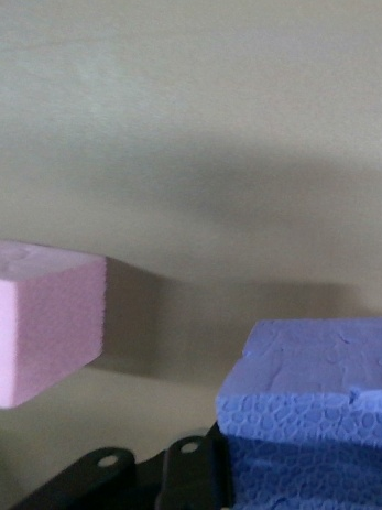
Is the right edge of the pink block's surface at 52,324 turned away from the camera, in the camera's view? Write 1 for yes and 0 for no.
1

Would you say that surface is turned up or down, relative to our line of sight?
down

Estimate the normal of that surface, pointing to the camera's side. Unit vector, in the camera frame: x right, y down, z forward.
x=0.86, y=0.18, z=-0.48

